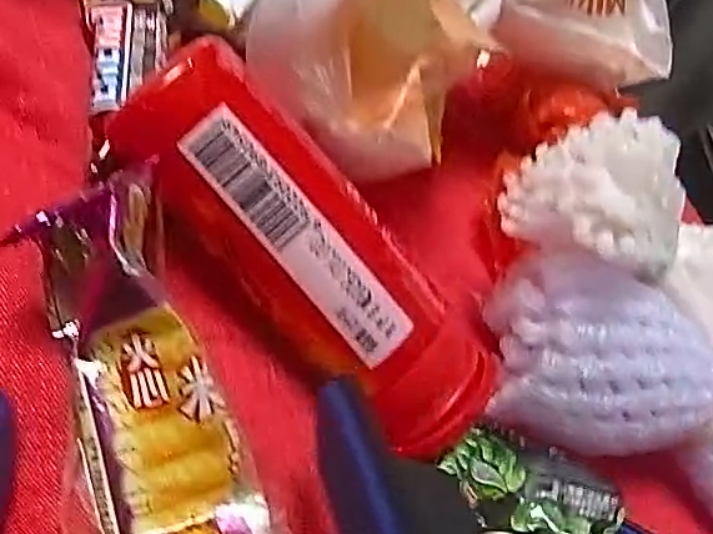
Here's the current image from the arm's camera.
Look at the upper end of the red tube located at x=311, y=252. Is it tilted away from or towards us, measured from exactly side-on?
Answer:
towards us
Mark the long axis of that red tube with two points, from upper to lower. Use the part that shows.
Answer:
x=147, y=79 and x=469, y=428
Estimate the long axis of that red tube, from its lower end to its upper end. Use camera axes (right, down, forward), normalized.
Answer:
[-0.66, -0.72, -0.23]
